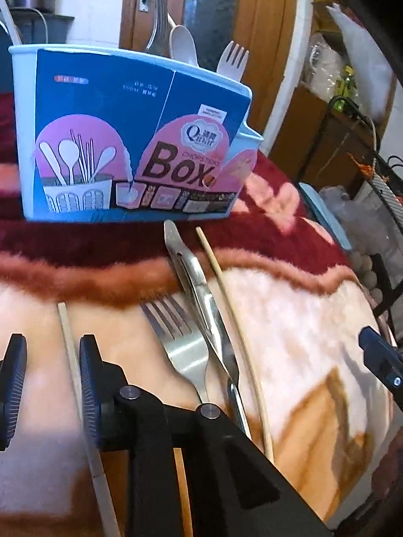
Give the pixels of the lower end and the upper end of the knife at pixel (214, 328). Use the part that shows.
(246, 440) and (164, 221)
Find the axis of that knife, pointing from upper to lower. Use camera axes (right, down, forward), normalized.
[0.42, 0.81, -0.41]
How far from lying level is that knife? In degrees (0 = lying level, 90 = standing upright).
0 deg.
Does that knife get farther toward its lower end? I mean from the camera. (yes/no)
No.
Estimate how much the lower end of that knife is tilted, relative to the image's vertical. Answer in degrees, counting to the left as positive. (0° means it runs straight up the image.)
-21
